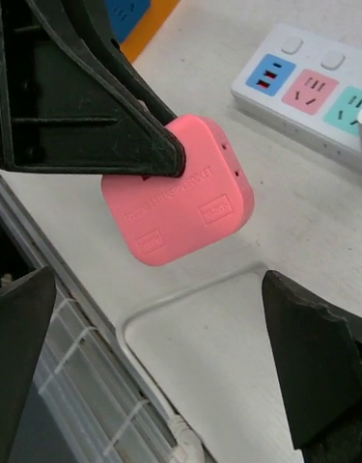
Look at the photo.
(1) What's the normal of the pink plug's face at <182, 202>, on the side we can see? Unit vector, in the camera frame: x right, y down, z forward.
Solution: x=-0.41, y=0.21, z=-0.89
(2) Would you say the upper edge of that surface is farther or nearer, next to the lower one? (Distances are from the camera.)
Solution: Nearer.
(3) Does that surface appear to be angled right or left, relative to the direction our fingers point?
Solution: Left.
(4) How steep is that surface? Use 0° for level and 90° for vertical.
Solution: 28°.
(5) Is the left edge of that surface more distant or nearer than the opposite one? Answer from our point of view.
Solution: More distant.
